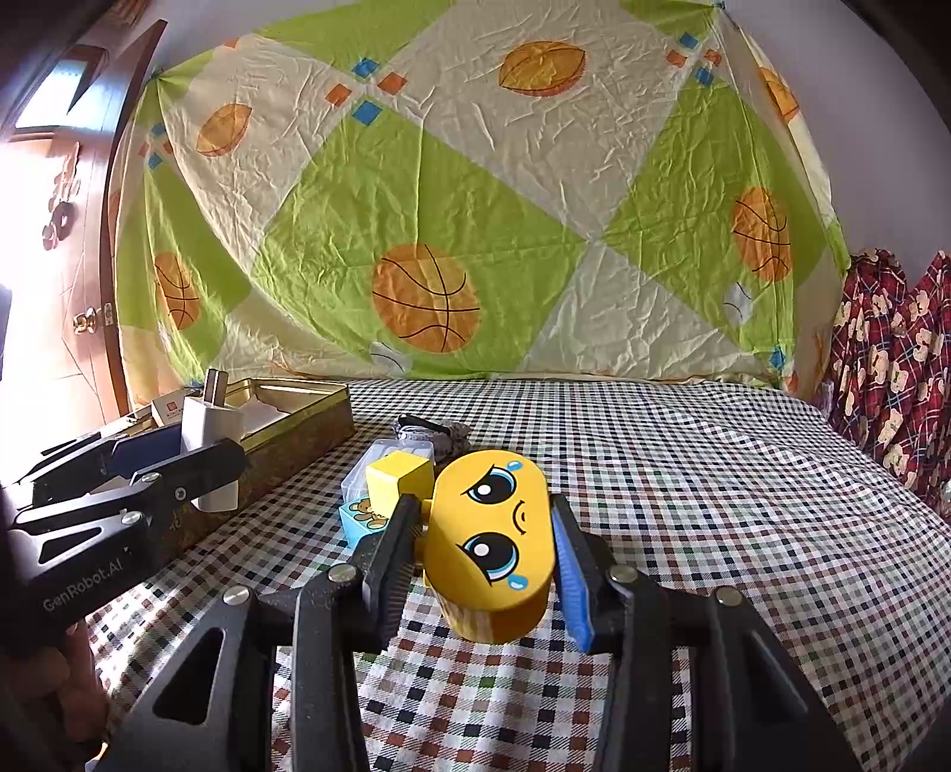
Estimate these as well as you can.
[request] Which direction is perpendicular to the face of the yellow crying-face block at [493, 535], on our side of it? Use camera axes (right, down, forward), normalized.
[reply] (-0.09, -0.84, -0.53)
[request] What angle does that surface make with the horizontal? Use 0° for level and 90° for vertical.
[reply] 16 deg
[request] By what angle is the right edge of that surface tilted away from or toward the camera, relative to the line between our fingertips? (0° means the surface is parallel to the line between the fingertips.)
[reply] 5 deg toward
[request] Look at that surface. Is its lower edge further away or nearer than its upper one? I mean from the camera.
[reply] Nearer
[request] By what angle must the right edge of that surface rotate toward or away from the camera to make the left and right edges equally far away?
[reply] Turn it 4 deg away from the camera
